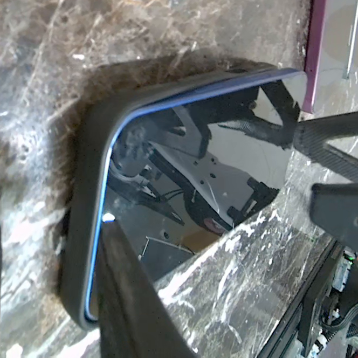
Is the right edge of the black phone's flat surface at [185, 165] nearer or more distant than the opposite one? more distant
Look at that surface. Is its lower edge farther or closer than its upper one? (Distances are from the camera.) farther
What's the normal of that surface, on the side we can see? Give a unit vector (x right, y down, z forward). [0.79, 0.44, -0.43]
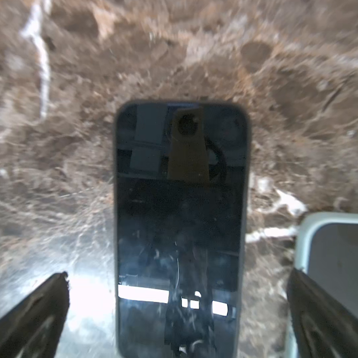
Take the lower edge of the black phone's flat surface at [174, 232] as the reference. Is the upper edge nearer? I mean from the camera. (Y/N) Y
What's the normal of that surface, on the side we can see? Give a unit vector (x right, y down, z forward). [-0.06, 0.21, -0.98]
